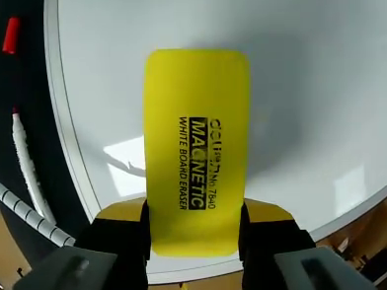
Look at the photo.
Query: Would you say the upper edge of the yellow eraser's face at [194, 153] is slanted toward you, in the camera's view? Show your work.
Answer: Normal (right, down, forward): (0.00, 0.18, -0.98)
Result: yes
